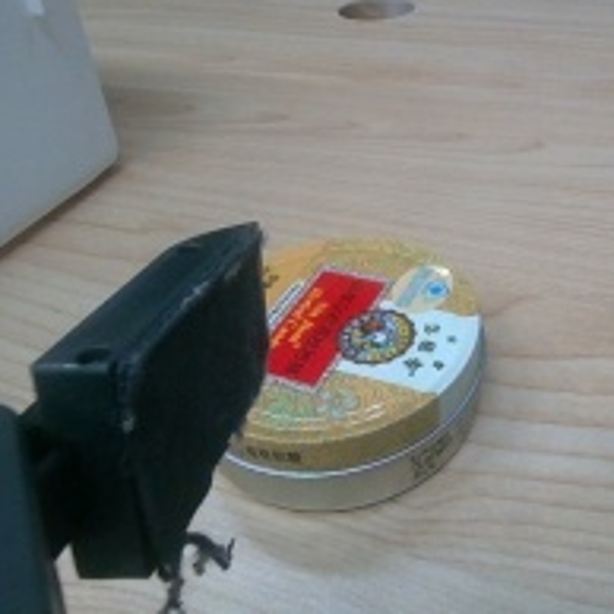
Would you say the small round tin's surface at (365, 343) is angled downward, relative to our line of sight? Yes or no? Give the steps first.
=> Normal (right, down, forward): (-0.18, -0.76, -0.63)
Result: No.
